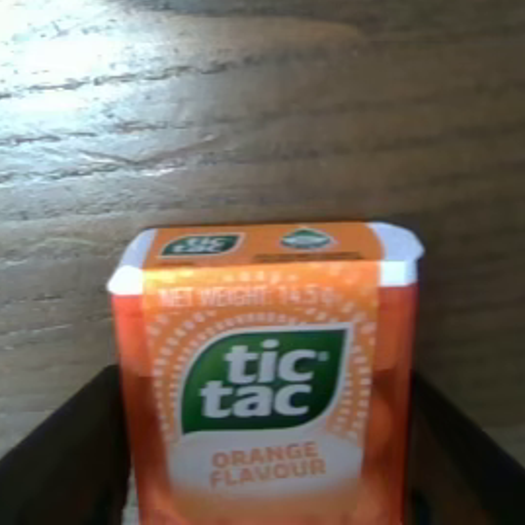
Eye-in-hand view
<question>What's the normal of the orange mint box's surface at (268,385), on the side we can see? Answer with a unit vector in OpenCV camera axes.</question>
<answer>[0.03, 0.34, -0.94]</answer>
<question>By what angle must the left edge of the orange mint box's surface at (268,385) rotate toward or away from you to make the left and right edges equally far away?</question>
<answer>turn it away from me by 2°</answer>
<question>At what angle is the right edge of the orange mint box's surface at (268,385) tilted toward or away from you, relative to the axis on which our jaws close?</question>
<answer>away by 4°</answer>
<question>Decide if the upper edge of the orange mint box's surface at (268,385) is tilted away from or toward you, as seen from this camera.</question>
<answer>toward</answer>
